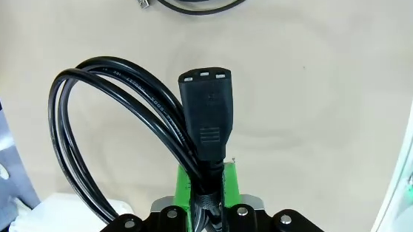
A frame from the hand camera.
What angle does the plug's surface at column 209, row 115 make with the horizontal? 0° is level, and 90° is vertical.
9°.
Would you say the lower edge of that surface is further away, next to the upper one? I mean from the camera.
Yes.
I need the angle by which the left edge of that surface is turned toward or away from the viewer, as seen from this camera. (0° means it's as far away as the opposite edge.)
1° away from the viewer.
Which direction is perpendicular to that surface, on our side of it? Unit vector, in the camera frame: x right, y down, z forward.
x=-0.02, y=0.47, z=-0.88
